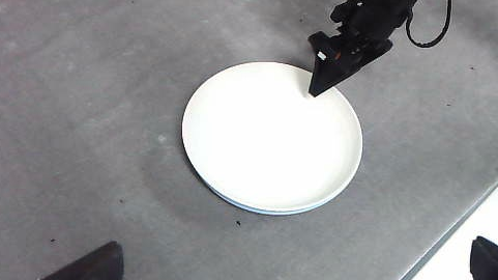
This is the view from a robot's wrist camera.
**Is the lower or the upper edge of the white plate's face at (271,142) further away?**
Upper.

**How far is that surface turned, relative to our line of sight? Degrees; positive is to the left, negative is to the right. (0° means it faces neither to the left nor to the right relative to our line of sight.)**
-4

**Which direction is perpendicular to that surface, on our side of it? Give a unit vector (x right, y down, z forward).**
(0.03, -0.47, -0.88)

